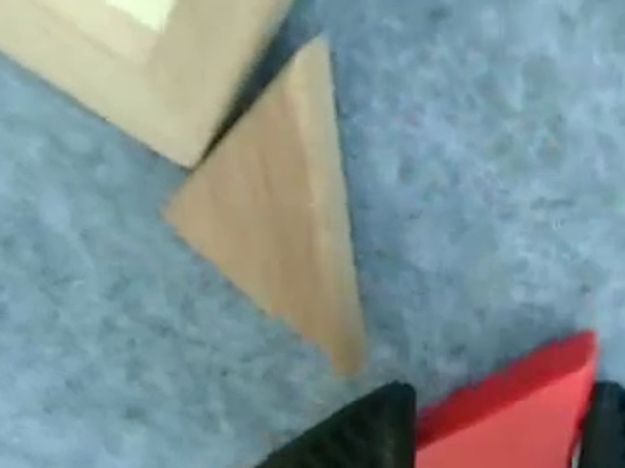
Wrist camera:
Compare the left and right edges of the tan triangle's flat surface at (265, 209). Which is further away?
left
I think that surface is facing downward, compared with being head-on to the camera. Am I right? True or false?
true
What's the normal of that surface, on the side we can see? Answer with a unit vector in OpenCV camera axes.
[-0.41, 0.52, -0.74]
